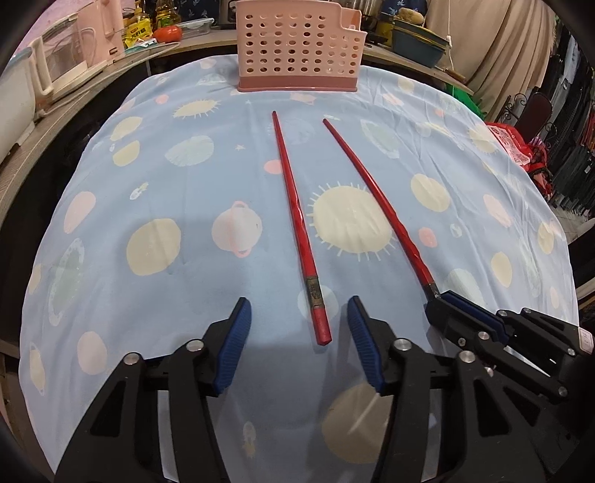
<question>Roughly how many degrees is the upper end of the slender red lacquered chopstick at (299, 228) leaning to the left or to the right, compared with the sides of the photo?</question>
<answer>Left by 12 degrees</answer>
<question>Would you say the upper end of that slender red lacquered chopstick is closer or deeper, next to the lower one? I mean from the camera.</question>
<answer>Deeper</answer>
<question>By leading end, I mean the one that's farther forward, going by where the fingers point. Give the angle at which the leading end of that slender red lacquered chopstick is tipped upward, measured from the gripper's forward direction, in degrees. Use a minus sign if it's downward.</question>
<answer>44</answer>
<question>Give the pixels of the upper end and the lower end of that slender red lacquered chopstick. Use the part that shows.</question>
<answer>(273, 111) and (325, 345)</answer>
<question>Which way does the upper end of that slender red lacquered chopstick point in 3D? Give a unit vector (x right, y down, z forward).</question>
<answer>[-0.17, -0.85, 0.50]</answer>
